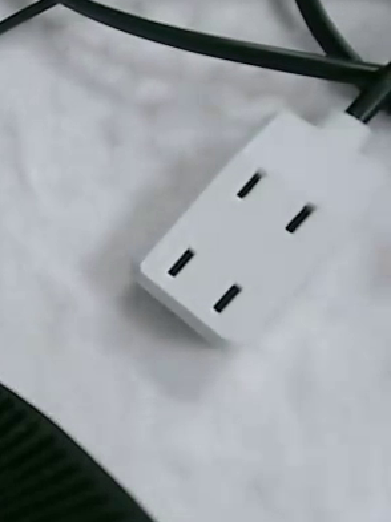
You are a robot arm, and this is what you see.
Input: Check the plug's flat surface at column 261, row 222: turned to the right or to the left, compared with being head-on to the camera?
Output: Right.
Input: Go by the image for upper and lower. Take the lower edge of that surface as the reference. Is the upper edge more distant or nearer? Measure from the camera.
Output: More distant.
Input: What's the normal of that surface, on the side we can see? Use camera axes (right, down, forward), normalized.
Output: [0.13, -0.12, -0.98]
